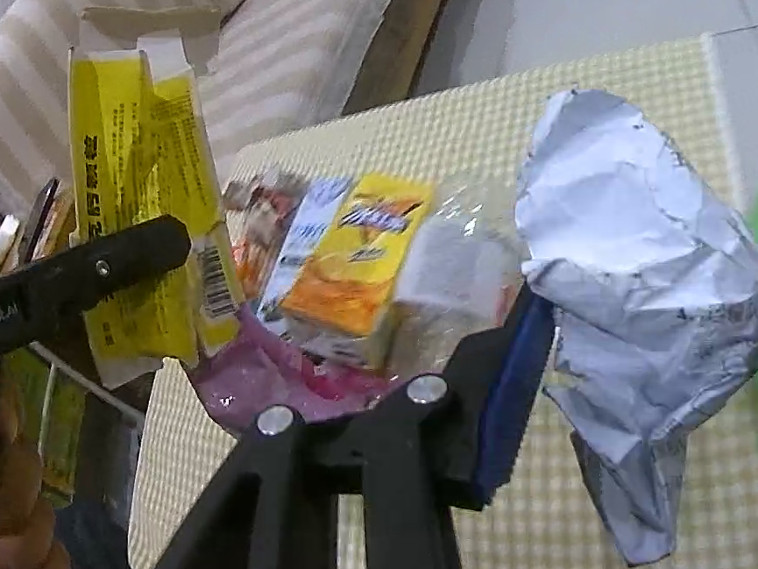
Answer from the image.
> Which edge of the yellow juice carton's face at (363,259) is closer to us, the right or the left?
Right
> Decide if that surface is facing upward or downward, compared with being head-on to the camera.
Up
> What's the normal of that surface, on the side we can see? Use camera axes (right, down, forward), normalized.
(-0.12, -0.66, -0.74)
